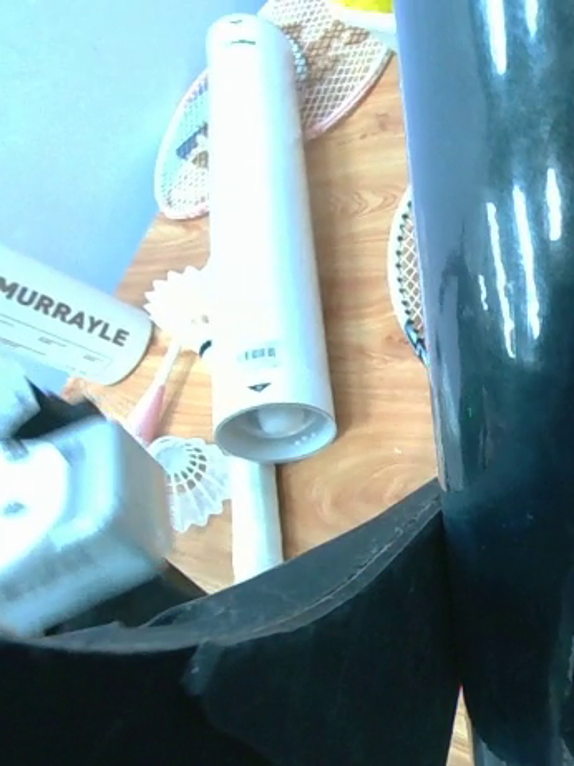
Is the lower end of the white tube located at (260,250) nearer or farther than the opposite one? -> Nearer
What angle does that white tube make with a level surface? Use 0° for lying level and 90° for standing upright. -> 2 deg
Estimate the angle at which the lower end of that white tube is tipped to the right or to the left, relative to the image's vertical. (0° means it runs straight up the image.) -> 4 deg right
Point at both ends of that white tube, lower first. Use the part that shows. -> (275,462) and (245,14)
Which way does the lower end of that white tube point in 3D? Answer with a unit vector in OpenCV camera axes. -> [0.06, 0.80, -0.60]
